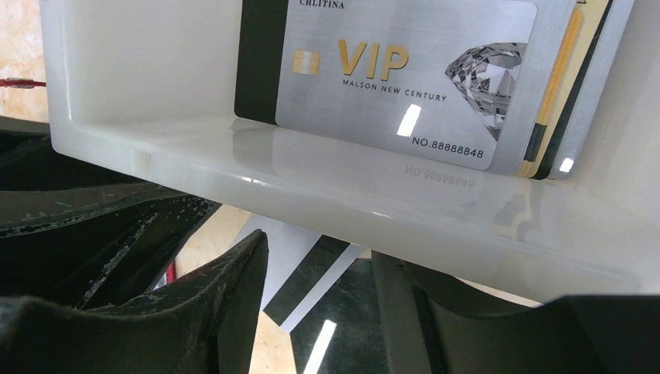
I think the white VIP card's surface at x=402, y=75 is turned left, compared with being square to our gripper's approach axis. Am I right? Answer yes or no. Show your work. Normal (right, down, forward): (-0.34, 0.20, -0.92)
Fingers: (0.00, -0.76, 0.65)
Result: yes
